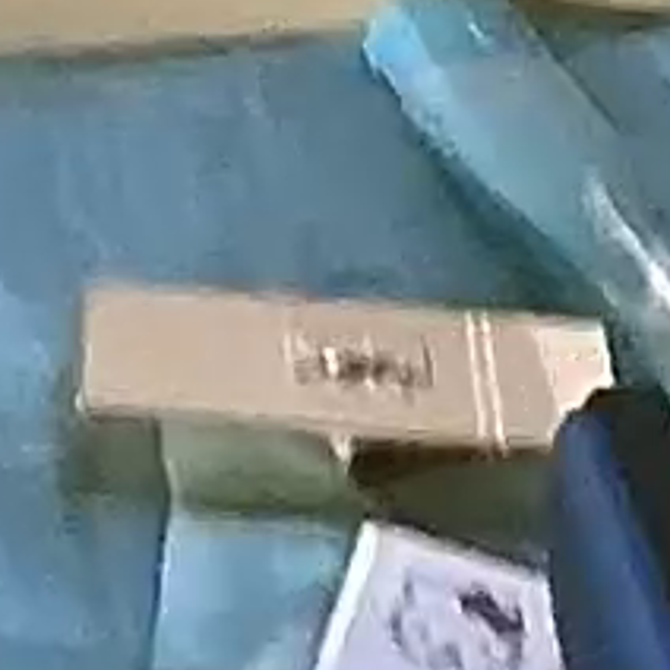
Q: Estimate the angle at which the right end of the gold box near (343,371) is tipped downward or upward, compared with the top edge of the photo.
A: Down by 5°.
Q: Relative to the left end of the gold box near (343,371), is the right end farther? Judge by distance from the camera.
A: Yep.
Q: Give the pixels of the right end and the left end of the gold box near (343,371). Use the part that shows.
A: (609,391) and (76,345)
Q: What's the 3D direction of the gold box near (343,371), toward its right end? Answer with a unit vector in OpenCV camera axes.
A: (0.97, 0.09, 0.20)
